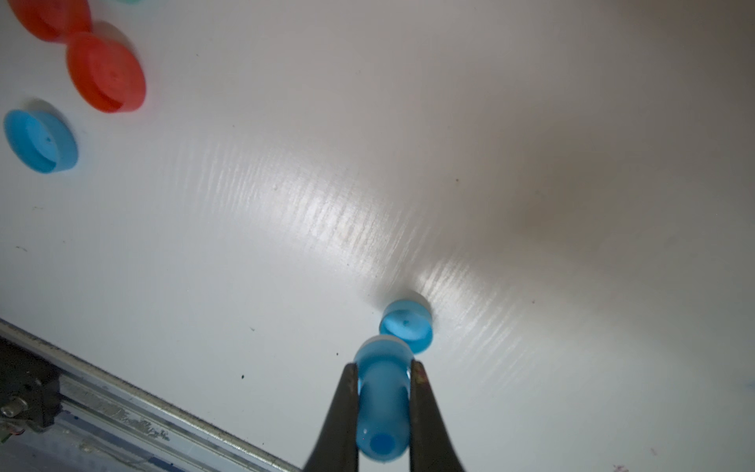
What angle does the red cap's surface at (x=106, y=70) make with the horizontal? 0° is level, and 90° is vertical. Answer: 21 degrees
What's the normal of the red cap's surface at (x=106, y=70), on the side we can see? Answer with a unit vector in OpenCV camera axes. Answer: [0.21, 0.26, -0.94]
